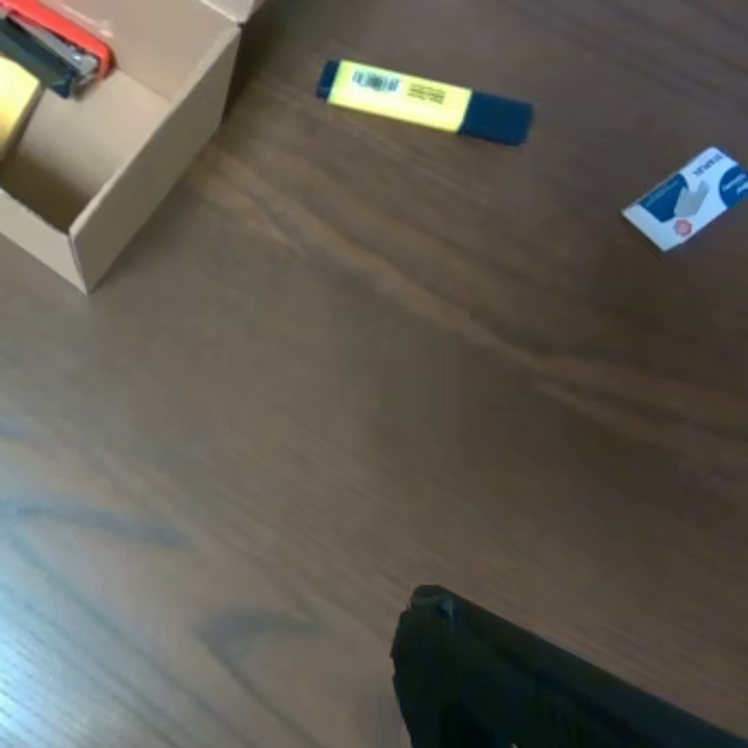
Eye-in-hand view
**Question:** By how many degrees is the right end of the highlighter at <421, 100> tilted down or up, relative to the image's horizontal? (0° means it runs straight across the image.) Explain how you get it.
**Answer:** Ends: right <530, 127>; left <321, 75>
Result: Down by 14 degrees

